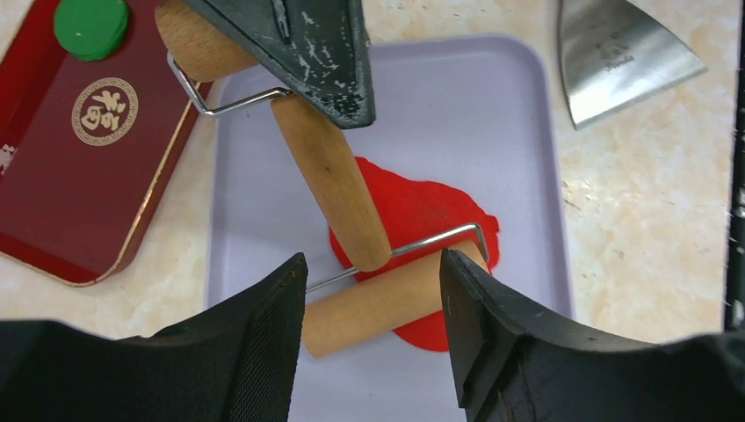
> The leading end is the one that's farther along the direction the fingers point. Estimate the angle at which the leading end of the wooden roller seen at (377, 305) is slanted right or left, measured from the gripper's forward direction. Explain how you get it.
Ends: right (450, 274); left (301, 337)
Axis, left to right (right, down, forward): (0.92, -0.37, 0.08)
Fingers: (0.01, -0.76, 0.65)
Result: right by 69°
